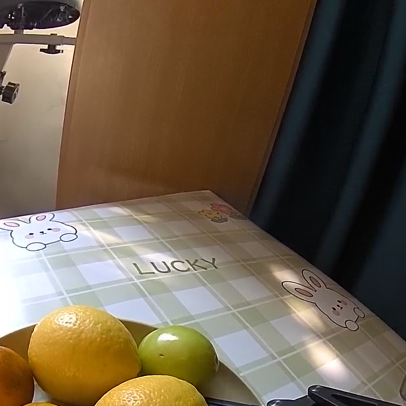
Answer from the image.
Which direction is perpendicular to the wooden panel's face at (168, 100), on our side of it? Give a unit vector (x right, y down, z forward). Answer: (0.15, 0.42, -0.90)
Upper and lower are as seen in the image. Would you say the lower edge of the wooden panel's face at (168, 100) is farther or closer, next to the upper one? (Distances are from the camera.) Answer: Farther
